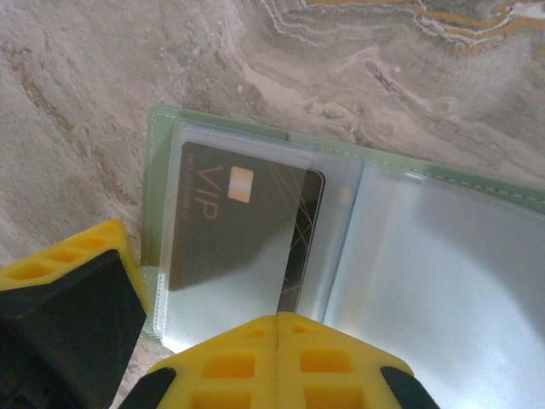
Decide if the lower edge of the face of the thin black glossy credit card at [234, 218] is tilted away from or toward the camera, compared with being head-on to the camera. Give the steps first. Normal (right, down, forward): (-0.44, 0.14, -0.89)
Result: away from the camera
